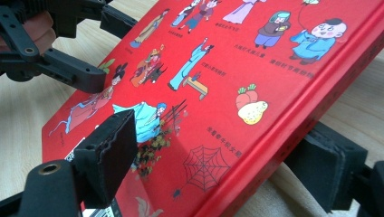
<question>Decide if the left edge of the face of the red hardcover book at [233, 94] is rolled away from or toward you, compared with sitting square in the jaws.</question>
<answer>Away</answer>
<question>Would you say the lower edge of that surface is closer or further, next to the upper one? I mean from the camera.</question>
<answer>Closer</answer>
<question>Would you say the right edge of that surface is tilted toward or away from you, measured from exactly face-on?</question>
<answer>Toward</answer>
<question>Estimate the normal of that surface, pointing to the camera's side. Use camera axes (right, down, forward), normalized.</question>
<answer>(-0.47, -0.47, -0.75)</answer>
